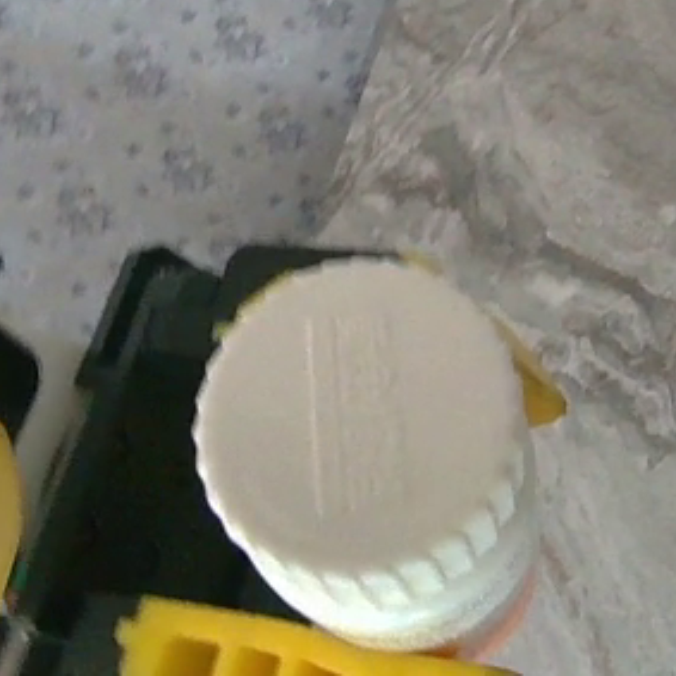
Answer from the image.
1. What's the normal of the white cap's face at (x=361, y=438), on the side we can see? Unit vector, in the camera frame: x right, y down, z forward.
(-0.18, -0.37, -0.91)
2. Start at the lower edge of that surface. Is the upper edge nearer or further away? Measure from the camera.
Further away.
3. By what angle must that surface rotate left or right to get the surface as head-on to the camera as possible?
Turn it right by 10°.
